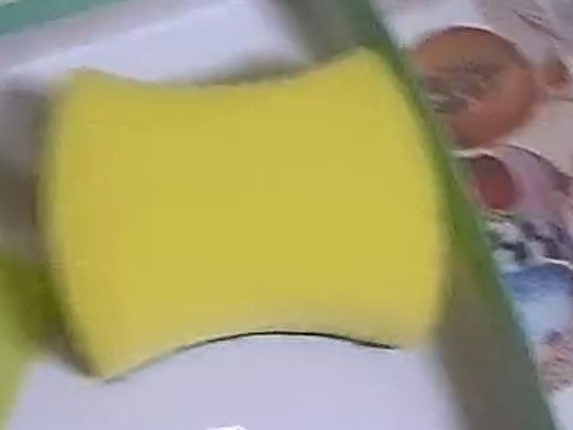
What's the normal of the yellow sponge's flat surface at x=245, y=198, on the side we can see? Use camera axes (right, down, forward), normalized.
(0.20, -0.28, -0.94)

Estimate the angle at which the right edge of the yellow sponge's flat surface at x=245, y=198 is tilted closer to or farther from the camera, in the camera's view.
farther by 9 degrees

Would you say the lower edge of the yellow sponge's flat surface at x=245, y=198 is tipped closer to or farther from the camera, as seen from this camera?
closer

